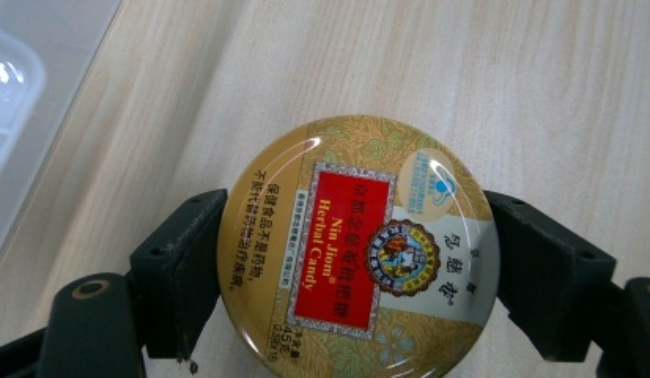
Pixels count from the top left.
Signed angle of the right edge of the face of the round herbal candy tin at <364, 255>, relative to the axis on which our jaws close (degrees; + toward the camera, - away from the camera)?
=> 1
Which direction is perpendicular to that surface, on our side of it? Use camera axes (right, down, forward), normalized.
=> (-0.01, -0.19, -0.98)
